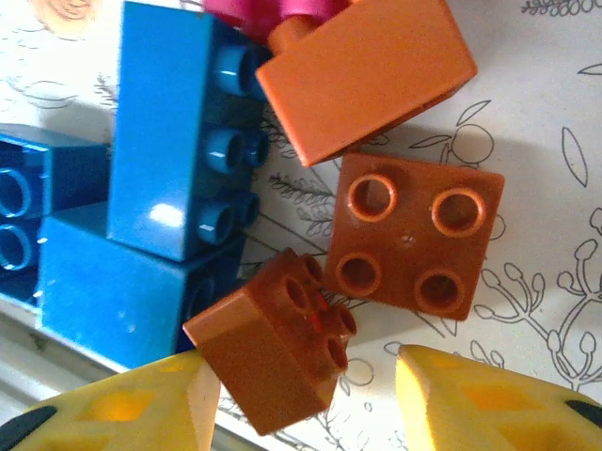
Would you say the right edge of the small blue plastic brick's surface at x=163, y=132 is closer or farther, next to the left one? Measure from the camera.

closer

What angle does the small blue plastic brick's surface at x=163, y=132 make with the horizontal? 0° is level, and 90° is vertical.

3°

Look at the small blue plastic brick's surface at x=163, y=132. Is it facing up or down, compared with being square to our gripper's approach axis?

up

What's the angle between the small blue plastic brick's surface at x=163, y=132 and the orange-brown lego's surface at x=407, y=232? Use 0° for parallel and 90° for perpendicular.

2°

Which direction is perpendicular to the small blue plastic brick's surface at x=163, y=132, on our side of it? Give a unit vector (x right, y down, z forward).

x=-0.24, y=0.26, z=-0.94

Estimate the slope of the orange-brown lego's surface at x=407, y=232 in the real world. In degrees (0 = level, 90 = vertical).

1°

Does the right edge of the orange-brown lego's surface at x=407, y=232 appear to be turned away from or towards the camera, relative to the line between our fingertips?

towards

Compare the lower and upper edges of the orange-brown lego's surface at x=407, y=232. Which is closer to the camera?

the upper edge

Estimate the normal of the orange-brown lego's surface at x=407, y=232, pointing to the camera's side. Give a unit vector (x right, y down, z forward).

x=-0.26, y=0.23, z=-0.94

